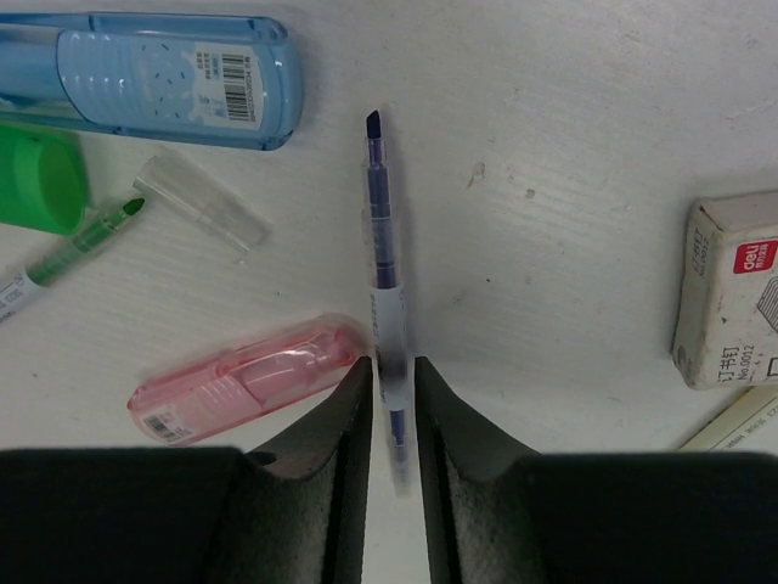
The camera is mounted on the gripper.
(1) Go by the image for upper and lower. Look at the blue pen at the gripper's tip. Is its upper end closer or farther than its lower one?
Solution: Closer.
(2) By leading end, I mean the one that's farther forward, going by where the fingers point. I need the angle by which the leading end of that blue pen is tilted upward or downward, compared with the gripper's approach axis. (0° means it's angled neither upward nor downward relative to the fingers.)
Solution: Up by 73°.
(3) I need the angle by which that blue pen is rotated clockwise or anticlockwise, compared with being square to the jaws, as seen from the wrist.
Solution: Anticlockwise by 3°.
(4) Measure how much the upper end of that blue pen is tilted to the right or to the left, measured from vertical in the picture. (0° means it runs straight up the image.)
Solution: Left by 5°.
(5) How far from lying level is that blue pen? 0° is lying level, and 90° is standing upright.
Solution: 1°.
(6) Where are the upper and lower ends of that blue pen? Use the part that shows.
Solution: <371, 111> and <402, 483>
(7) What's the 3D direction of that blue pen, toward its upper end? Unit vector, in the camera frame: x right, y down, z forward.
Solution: [-0.07, -0.84, -0.53]
